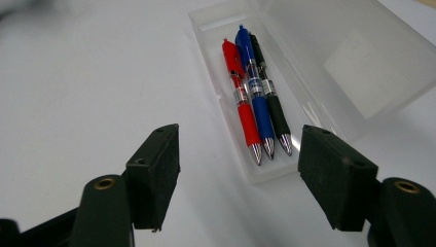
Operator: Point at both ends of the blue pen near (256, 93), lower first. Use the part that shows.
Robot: (273, 158) and (239, 25)
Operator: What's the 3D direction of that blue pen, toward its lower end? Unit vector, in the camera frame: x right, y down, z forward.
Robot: [0.12, 0.87, -0.47]
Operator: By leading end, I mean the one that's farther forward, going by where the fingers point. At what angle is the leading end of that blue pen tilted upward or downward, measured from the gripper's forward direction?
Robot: 44 deg up.
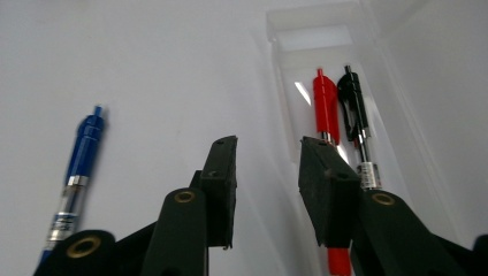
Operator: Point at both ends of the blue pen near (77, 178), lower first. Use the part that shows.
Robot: (53, 261) and (97, 106)
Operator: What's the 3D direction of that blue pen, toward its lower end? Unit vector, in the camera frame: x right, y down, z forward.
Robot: [-0.01, 0.92, -0.40]
